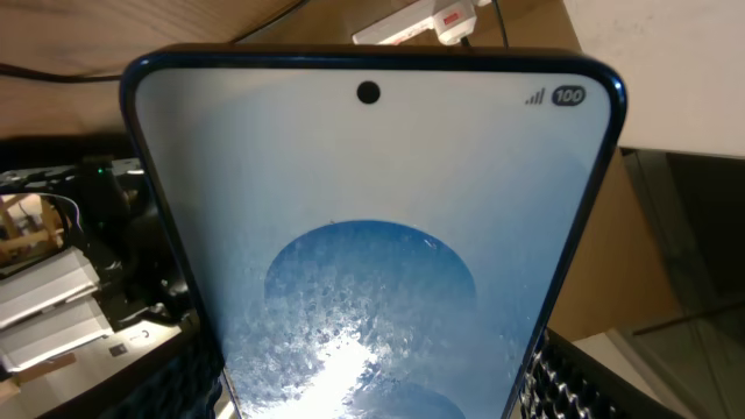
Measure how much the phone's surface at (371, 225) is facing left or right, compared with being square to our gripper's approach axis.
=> 1° left
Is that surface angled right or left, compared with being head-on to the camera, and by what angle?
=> 2° left
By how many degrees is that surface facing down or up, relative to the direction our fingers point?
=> 4° down
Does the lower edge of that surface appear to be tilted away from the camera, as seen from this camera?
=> yes
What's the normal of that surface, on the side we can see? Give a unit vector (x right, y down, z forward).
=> (-0.03, 0.50, -0.87)
